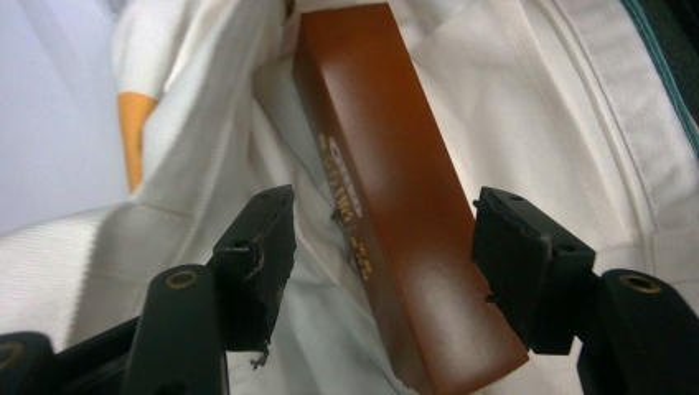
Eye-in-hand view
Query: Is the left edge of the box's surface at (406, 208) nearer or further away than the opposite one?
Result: nearer
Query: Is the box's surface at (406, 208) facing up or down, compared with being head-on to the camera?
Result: up
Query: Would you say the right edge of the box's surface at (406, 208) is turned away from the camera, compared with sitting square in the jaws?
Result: yep
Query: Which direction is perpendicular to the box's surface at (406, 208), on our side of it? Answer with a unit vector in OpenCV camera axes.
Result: (0.19, -0.17, -0.97)
